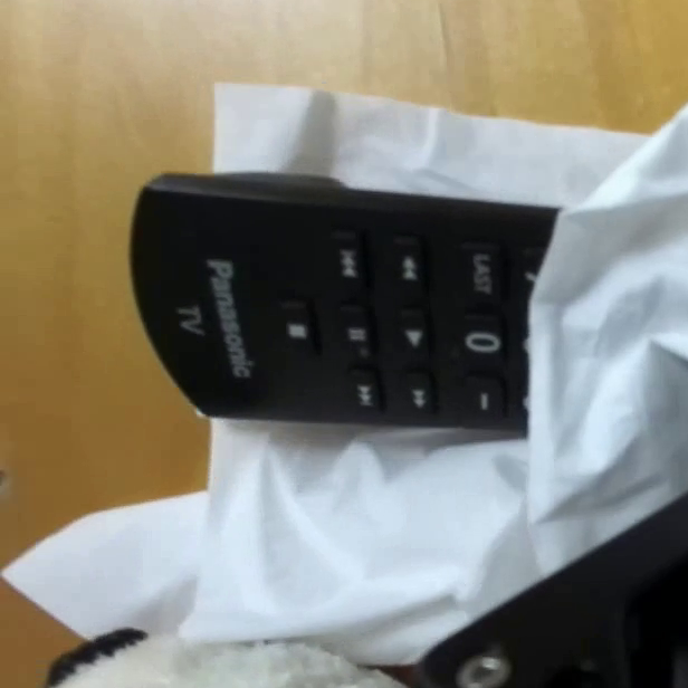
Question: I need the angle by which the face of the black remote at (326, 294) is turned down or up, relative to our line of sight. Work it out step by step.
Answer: Normal (right, down, forward): x=-0.26, y=0.41, z=-0.87
Result: down by 22°

